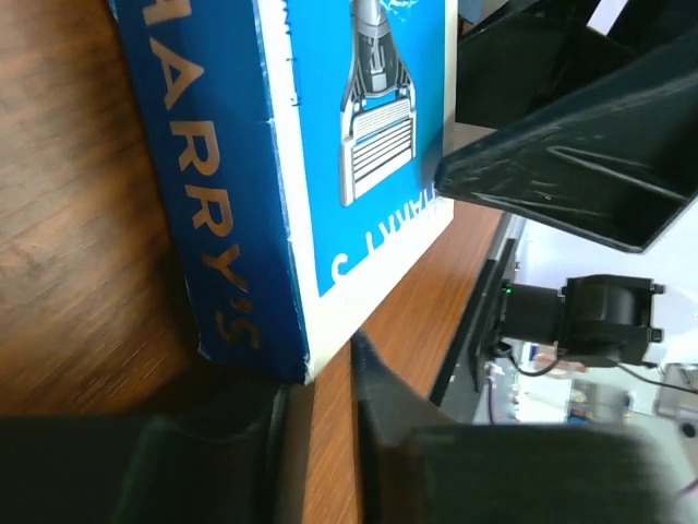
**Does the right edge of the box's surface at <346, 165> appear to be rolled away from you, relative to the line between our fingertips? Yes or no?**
yes

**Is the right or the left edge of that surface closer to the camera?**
the left edge

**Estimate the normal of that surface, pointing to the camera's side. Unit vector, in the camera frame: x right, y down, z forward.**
x=0.87, y=0.14, z=-0.47

